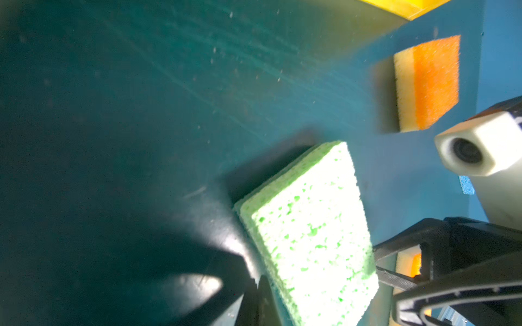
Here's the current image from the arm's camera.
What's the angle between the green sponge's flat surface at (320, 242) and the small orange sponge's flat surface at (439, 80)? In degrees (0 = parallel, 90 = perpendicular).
2°.

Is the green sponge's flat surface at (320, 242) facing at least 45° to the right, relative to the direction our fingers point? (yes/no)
No.

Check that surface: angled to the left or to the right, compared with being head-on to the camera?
Right.

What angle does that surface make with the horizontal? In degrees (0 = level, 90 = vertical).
5°.

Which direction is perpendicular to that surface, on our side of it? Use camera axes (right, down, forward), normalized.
x=0.50, y=-0.02, z=-0.87

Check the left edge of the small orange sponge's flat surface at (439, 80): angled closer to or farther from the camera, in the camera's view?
Closer.

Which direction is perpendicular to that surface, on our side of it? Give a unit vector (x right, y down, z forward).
x=0.52, y=0.00, z=-0.86

